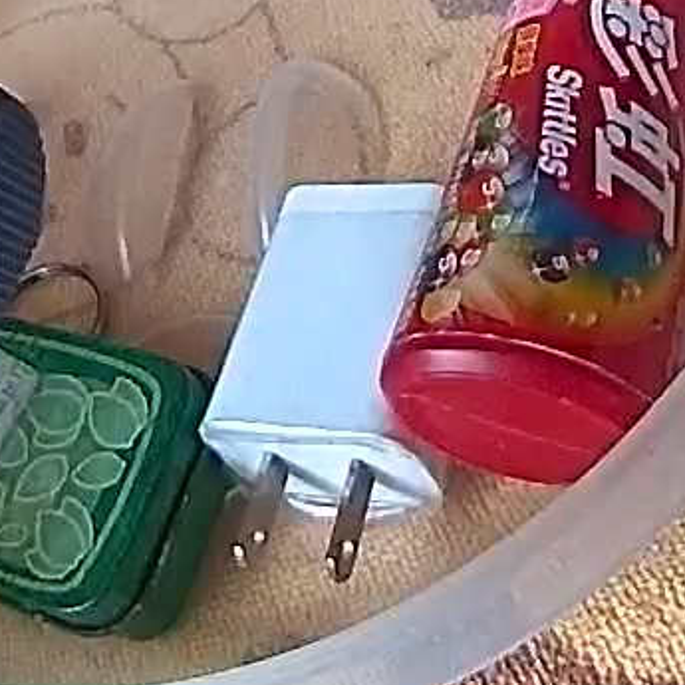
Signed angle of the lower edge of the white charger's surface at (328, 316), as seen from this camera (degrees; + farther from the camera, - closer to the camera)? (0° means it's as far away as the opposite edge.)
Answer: -36
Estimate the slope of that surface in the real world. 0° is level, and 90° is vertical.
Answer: 3 degrees
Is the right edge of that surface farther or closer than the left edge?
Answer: closer
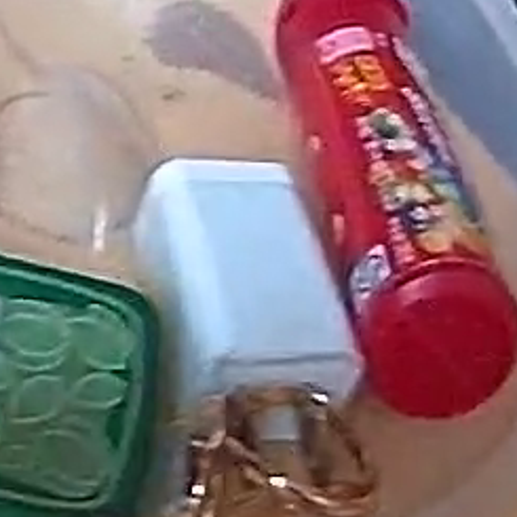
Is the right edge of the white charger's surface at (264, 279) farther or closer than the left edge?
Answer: farther
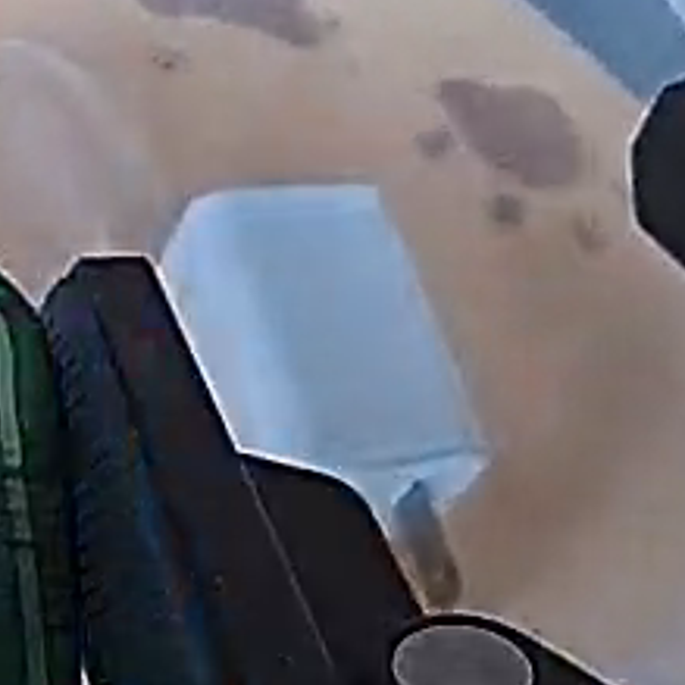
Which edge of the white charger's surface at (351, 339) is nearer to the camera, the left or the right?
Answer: left
